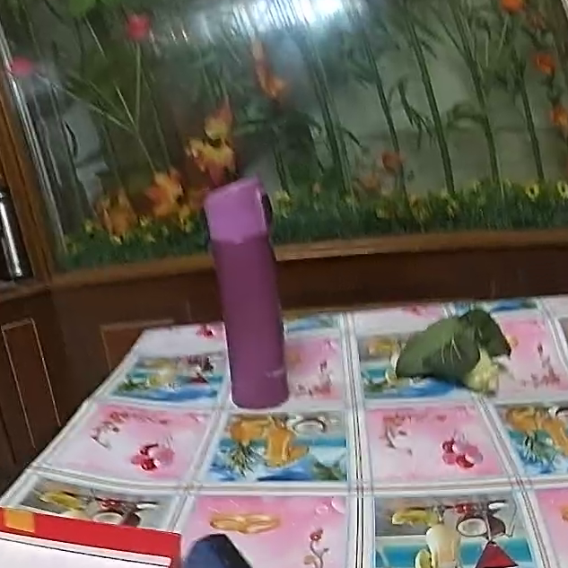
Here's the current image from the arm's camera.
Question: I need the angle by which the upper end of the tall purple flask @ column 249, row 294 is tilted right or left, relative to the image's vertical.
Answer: 9 degrees left.

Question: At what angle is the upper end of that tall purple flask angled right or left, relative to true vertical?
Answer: 4 degrees left.

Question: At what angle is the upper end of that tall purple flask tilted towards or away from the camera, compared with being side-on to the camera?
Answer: 16 degrees towards.

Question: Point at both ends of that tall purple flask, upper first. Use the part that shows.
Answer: column 227, row 181 and column 261, row 409

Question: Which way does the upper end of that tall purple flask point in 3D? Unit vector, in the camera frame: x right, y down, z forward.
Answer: (-0.12, -0.96, -0.26)

